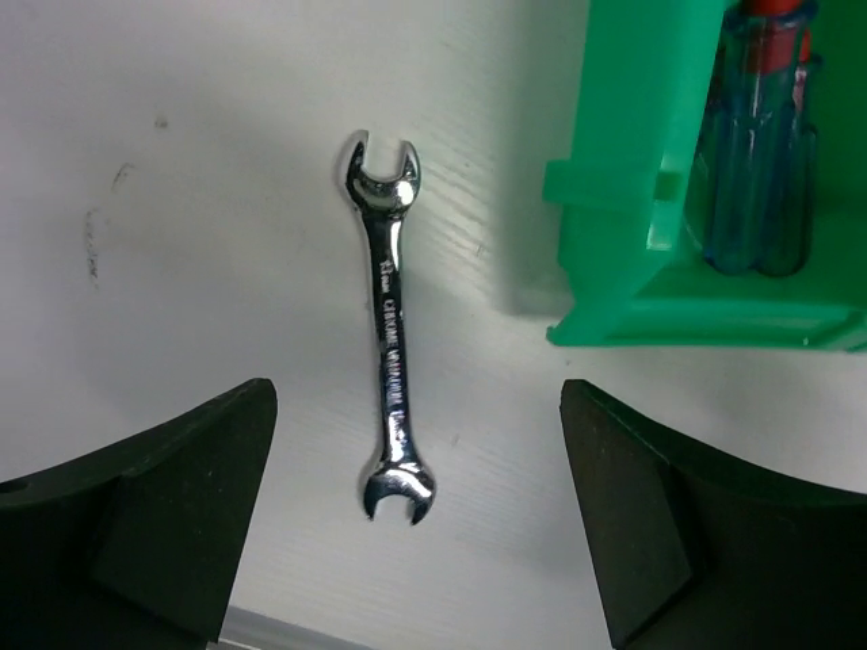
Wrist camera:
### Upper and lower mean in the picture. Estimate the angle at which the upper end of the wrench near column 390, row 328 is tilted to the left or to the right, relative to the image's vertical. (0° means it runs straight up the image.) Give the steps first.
Ends: upper column 377, row 131; lower column 403, row 524
Result: Left by 4 degrees

